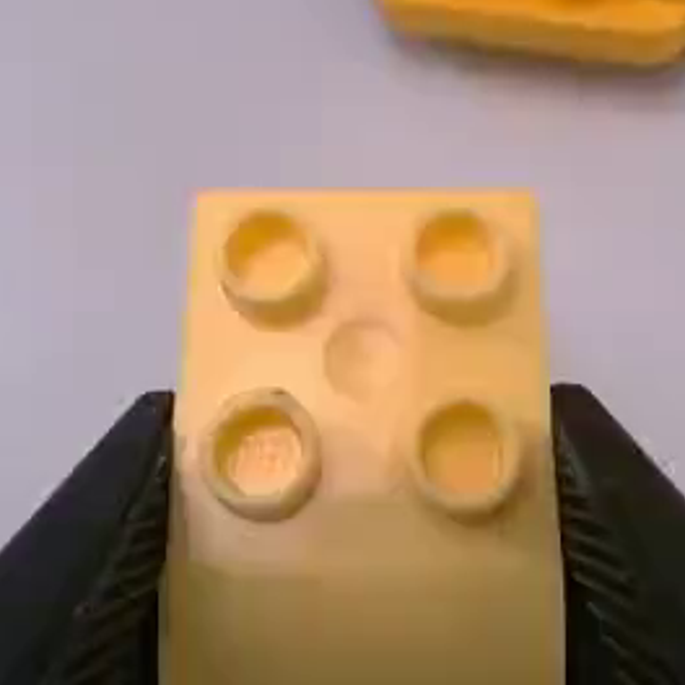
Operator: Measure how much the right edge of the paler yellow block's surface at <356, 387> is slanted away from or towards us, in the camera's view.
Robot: towards by 2 deg
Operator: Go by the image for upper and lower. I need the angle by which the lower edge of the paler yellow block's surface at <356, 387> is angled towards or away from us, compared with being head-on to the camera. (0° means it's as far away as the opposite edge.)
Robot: towards by 9 deg
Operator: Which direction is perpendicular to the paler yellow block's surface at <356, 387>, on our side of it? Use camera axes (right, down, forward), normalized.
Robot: [-0.05, -0.20, -0.98]
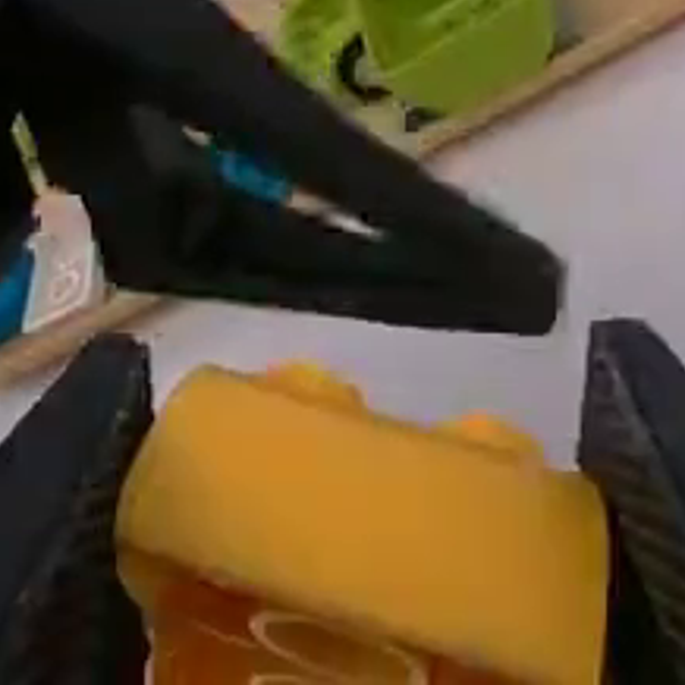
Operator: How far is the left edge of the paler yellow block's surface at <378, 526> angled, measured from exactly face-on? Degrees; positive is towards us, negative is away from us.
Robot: 5
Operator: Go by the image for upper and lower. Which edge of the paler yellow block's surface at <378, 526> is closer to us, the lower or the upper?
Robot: lower
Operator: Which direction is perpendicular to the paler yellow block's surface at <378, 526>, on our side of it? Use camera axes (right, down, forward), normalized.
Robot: [0.06, -0.48, -0.88]
